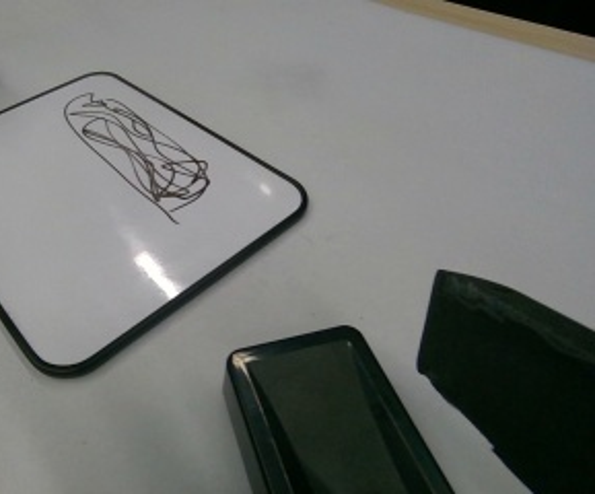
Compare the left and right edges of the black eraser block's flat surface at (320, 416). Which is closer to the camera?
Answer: Left.
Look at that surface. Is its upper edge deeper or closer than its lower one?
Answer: Deeper.
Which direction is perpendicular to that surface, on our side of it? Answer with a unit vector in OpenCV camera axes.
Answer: (0.12, -0.65, -0.75)
